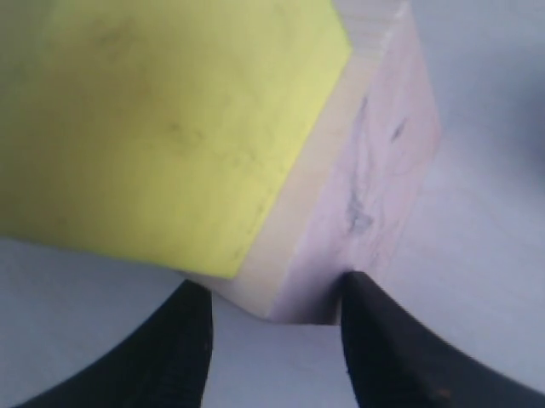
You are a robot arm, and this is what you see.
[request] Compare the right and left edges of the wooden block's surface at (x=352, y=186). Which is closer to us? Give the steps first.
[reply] Normal (right, down, forward): (0.80, 0.36, -0.49)
Result: the left edge
